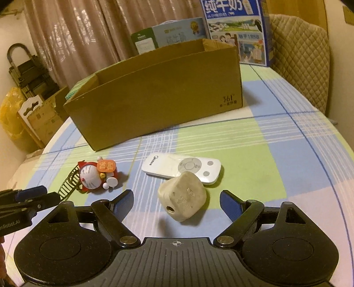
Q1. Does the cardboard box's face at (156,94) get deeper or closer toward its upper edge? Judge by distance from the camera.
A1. Closer

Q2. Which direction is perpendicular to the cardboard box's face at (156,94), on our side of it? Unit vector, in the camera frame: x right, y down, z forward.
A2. x=0.14, y=0.64, z=-0.76

